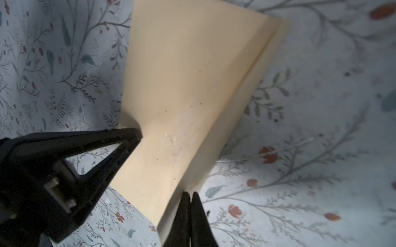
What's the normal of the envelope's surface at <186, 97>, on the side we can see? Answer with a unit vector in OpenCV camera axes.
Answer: x=-0.41, y=0.27, z=-0.87
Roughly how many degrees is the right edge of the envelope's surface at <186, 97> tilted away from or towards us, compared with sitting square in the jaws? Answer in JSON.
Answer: {"direction": "towards", "degrees": 27}
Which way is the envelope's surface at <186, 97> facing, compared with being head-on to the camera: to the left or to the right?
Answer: Left.
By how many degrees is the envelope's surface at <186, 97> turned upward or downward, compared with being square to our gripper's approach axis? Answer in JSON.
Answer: {"direction": "up", "degrees": 11}
